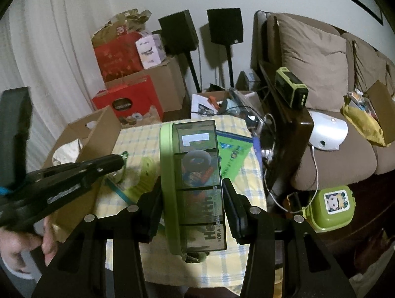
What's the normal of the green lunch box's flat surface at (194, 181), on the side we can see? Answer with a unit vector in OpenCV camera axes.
(-0.03, -0.20, -0.98)
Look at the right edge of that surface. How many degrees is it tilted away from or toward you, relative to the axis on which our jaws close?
Toward by 3°
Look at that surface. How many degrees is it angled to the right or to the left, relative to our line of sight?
Left by 3°
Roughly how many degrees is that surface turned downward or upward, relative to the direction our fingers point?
Up by 30°
